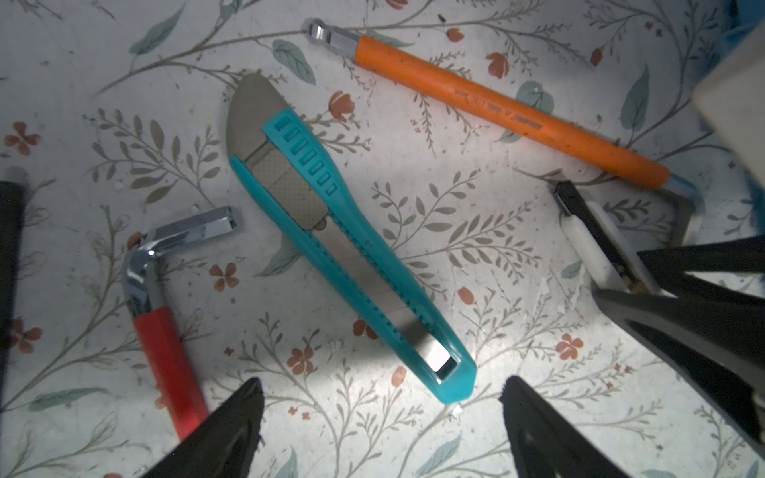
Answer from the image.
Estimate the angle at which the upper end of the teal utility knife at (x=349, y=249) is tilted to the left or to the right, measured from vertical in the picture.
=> 39 deg left
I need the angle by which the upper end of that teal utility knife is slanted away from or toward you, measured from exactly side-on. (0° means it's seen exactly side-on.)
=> 10 deg toward
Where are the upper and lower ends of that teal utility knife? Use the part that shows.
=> (x=222, y=92) and (x=468, y=396)
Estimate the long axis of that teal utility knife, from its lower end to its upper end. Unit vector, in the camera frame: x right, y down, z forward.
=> x=-0.63, y=-0.76, z=-0.16
